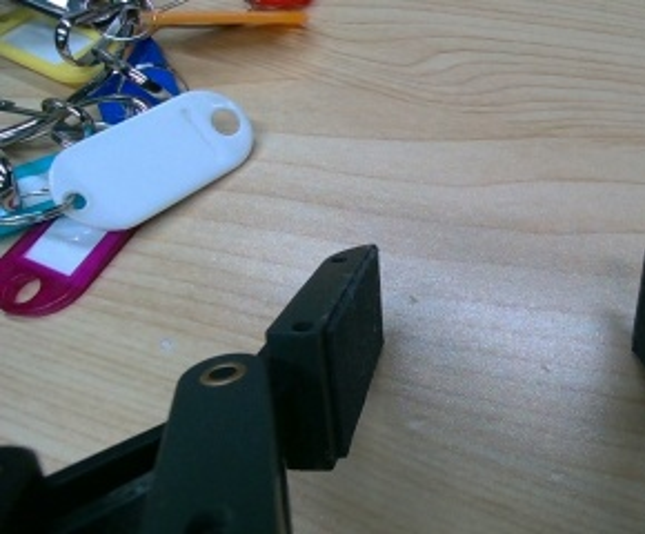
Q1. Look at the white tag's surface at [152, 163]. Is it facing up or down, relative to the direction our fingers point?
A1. Up

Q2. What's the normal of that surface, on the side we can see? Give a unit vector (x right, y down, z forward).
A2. [0.26, -0.03, -0.97]

